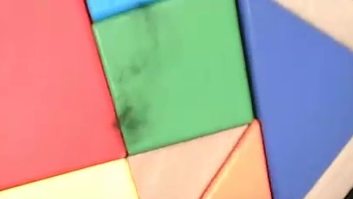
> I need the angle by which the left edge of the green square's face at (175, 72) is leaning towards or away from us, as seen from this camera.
Towards by 4 degrees
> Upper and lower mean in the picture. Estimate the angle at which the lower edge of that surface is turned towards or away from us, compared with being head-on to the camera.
Away by 2 degrees
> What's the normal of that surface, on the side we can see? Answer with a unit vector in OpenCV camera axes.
[0.08, 0.10, -0.99]
